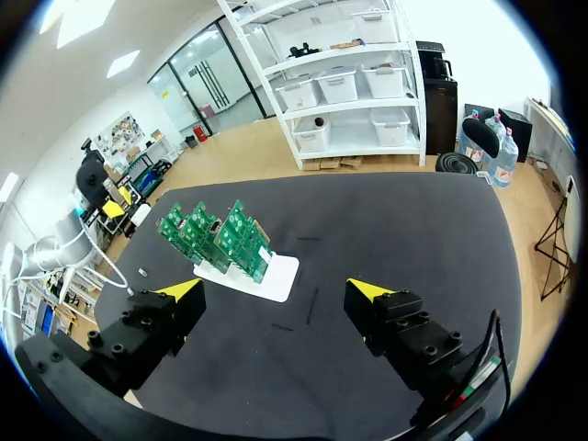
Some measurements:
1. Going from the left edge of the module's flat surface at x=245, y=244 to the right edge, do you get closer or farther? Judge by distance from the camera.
farther
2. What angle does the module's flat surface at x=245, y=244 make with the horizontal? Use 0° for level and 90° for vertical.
89 degrees
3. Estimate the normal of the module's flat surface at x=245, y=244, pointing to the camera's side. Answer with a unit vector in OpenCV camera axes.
(0.90, 0.06, -0.43)
